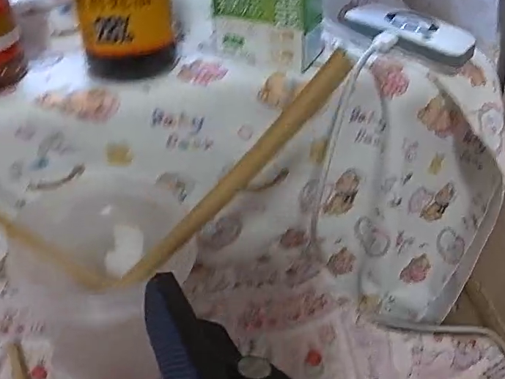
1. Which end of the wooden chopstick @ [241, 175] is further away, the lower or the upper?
the lower end
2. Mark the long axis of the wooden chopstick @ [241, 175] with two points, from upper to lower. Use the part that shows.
[348, 55] and [123, 287]
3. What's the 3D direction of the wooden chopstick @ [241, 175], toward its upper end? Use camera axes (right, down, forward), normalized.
[0.67, -0.63, -0.39]
